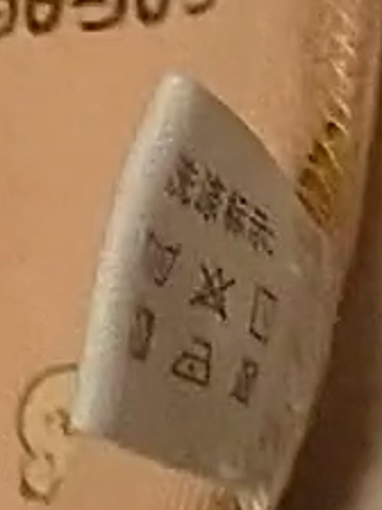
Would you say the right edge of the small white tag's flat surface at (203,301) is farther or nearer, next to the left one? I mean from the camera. farther
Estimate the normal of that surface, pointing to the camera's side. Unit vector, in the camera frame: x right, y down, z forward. x=0.83, y=0.05, z=-0.56
